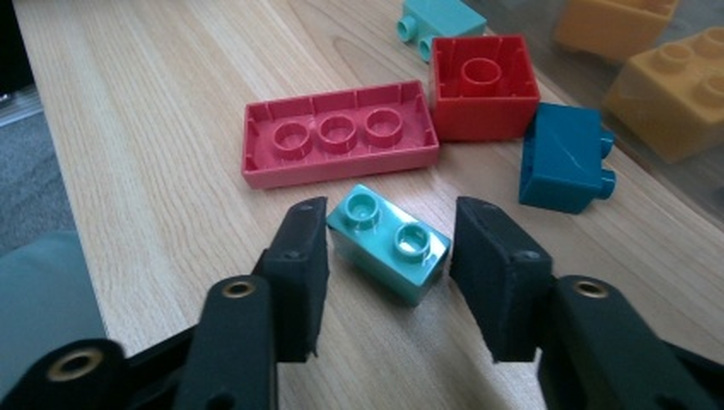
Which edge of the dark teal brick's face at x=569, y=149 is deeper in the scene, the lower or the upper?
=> the upper edge
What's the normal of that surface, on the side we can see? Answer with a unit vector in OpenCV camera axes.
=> [-0.08, -0.48, -0.87]
